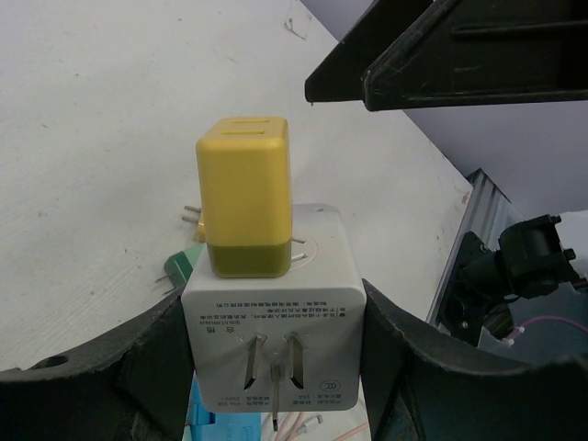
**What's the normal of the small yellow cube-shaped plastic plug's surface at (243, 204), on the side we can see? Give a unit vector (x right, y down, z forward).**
x=0.01, y=0.40, z=-0.92

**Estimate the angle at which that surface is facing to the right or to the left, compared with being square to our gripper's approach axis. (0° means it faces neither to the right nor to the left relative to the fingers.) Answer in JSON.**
{"direction": "right", "degrees": 1}

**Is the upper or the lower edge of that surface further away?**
the lower edge

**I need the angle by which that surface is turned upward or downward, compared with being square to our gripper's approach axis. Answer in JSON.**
{"direction": "up", "degrees": 24}

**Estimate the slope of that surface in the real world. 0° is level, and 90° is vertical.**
58°

